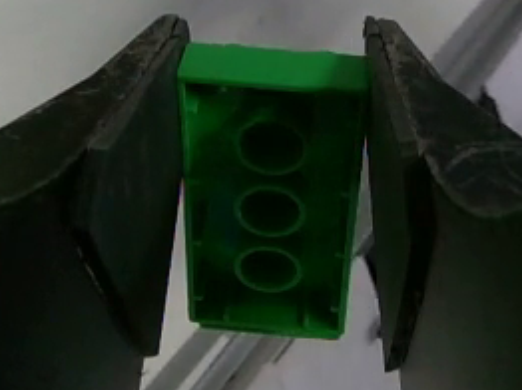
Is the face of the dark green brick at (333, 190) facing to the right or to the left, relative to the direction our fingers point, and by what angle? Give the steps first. Normal (right, down, forward): (-0.11, 0.67, -0.73)
Fingers: (0.04, -0.93, 0.37)
Result: To the left by 3°
